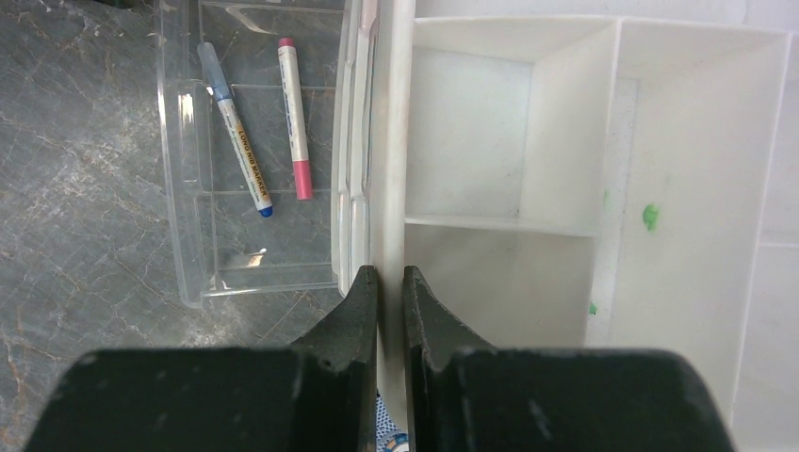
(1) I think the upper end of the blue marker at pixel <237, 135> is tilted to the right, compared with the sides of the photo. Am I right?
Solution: No
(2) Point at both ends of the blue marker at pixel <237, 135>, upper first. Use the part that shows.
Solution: <202, 43> and <268, 216>
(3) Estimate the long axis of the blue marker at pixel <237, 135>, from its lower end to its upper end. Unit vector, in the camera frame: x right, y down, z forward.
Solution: (-0.29, -0.93, -0.22)
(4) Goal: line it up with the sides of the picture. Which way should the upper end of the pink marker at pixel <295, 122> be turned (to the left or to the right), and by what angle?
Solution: Turn it right by 7°
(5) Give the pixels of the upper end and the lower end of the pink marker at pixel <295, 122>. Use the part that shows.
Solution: <285, 38> and <305, 199>
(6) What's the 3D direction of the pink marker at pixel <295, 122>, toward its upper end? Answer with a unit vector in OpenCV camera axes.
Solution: (-0.10, -0.99, -0.12)
